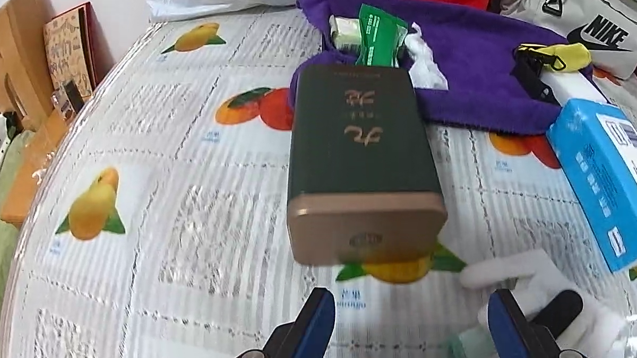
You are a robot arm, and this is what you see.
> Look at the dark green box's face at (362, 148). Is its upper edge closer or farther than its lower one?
Farther
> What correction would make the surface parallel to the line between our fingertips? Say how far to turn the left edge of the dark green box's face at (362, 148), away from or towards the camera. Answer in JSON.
{"turn": "away", "degrees": 12}
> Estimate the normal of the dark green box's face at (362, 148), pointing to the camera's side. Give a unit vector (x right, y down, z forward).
[-0.02, -0.59, -0.80]
